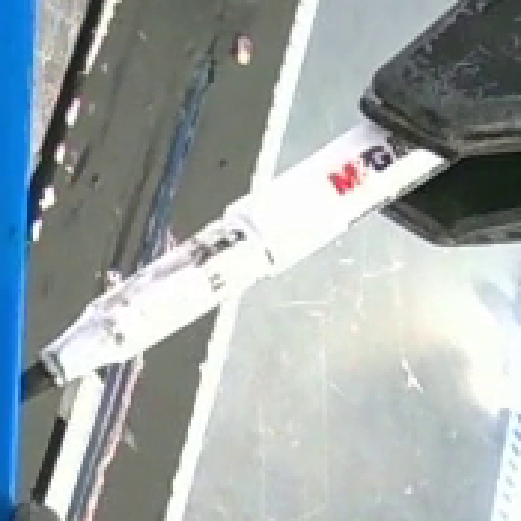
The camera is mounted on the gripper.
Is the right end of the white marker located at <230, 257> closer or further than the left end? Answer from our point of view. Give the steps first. Ends: right <425, 133>; left <46, 373>
Axis, left to right (right, down, forward): [0.81, -0.52, 0.29]
Result: Further.
